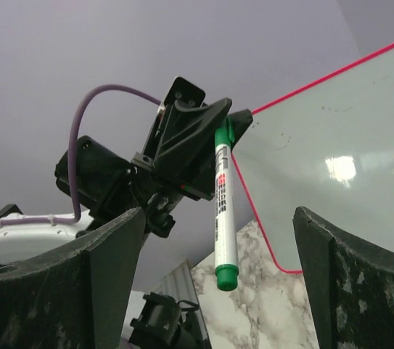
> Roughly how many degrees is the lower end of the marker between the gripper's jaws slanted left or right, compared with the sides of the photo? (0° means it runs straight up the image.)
1° right.
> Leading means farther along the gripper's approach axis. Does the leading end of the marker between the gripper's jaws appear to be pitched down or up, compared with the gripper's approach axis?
Down.
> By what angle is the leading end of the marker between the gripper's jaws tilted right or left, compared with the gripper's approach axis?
1° left.
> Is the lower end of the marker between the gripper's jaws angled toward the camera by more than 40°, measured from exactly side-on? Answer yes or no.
Yes.
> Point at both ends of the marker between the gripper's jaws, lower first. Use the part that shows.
[226, 291] and [223, 118]
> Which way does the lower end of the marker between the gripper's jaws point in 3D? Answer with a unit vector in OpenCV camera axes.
[-0.06, 0.63, -0.77]
